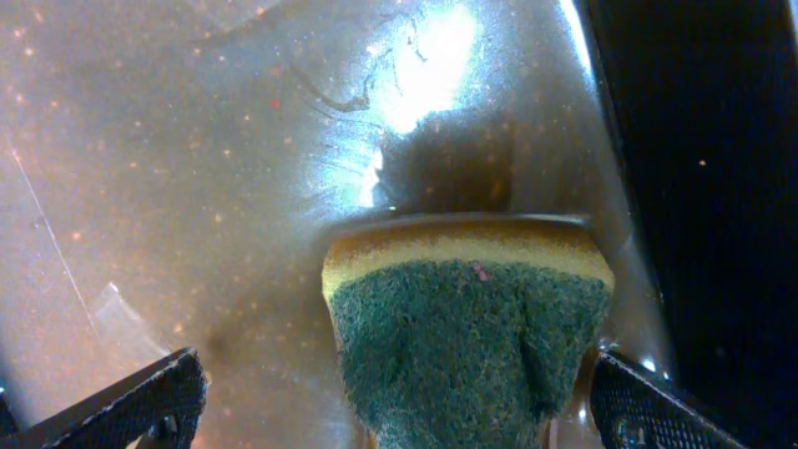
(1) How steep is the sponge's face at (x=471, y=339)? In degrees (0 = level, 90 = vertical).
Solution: 5 degrees
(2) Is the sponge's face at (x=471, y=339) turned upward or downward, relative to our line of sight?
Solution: down
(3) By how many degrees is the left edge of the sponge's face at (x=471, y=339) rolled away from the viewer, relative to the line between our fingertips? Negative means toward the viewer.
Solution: 5
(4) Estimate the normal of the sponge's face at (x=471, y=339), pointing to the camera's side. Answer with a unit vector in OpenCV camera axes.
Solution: x=-0.08, y=0.07, z=-0.99
